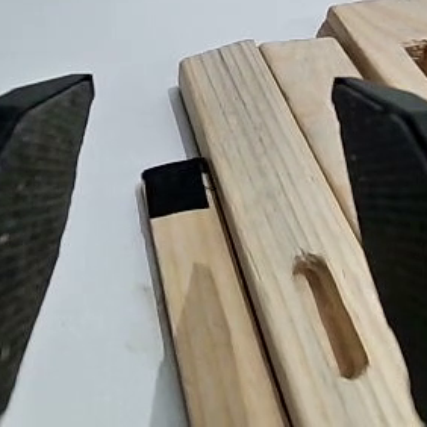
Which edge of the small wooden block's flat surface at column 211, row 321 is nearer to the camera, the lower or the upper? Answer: Lower.
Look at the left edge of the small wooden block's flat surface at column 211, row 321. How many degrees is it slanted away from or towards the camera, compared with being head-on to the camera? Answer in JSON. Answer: {"direction": "away", "degrees": 6}
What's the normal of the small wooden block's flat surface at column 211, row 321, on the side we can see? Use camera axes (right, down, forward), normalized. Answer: x=-0.09, y=-0.43, z=-0.90
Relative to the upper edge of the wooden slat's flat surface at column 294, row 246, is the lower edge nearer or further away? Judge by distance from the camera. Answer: Nearer.
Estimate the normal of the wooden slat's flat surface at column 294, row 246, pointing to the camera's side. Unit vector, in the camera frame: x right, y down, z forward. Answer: x=0.01, y=-0.45, z=-0.89
